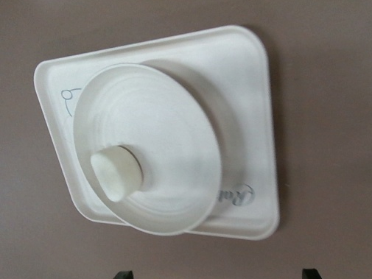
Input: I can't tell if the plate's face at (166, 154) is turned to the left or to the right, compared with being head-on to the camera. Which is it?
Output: Left
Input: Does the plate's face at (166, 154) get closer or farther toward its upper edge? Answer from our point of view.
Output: Closer
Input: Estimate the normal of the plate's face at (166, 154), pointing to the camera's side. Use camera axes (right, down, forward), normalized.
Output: x=-0.49, y=0.23, z=-0.84
